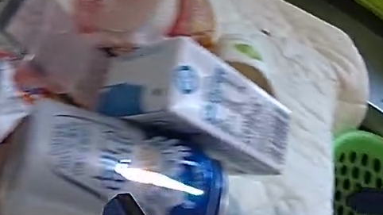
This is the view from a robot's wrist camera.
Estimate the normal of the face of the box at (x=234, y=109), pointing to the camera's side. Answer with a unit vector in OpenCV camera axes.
x=0.71, y=-0.12, z=-0.70

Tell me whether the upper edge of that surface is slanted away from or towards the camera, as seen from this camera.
Away

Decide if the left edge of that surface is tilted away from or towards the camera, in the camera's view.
Towards

